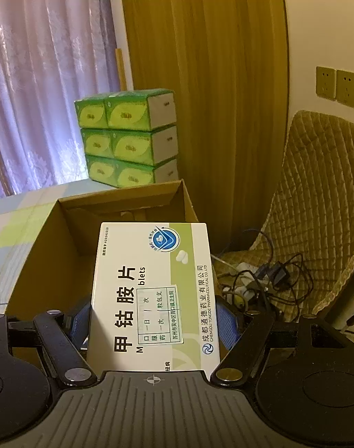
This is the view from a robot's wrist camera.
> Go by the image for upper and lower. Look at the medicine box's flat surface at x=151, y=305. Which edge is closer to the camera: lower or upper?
The lower edge.
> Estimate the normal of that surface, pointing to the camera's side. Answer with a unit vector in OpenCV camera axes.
(0.08, -0.60, -0.80)
